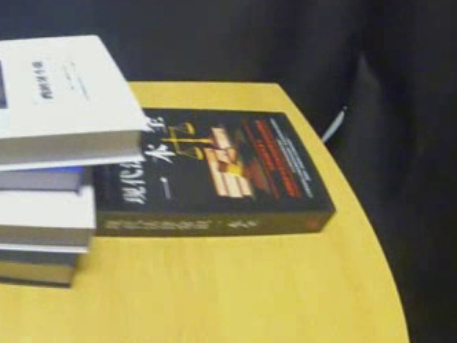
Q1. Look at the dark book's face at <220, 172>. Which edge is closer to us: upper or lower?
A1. lower

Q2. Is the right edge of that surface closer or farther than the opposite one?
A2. farther

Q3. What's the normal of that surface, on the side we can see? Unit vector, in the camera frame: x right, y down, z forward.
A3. x=0.25, y=-0.73, z=-0.63

